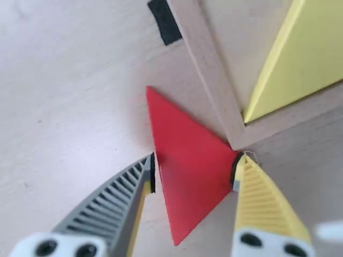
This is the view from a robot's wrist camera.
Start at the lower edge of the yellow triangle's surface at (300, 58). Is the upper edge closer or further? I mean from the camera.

Closer

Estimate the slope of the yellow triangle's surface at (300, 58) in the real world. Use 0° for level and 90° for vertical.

1°

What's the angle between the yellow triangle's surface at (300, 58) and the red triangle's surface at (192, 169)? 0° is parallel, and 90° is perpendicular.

6°

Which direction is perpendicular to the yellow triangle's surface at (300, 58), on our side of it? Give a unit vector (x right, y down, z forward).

x=0.01, y=0.42, z=-0.91

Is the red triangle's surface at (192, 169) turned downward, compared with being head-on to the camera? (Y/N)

Y

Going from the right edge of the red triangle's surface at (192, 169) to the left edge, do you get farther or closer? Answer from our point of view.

Closer

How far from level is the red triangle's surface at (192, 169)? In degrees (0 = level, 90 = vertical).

5°

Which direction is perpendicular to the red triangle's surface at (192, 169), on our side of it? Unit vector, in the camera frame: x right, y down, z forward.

x=0.09, y=0.36, z=-0.93

